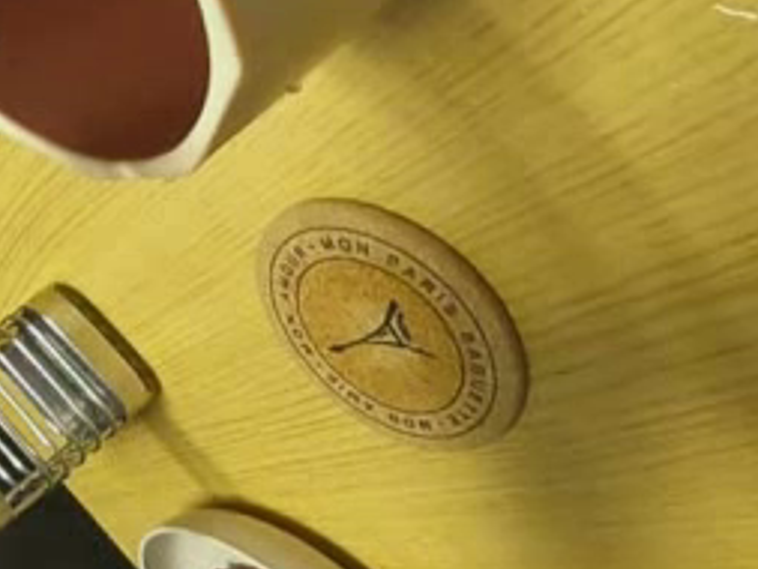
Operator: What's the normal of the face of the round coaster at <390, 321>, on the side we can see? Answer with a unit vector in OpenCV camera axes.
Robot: [-0.56, 0.55, -0.62]
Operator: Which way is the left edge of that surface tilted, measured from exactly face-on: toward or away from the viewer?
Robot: away
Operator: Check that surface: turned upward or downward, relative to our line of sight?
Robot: down
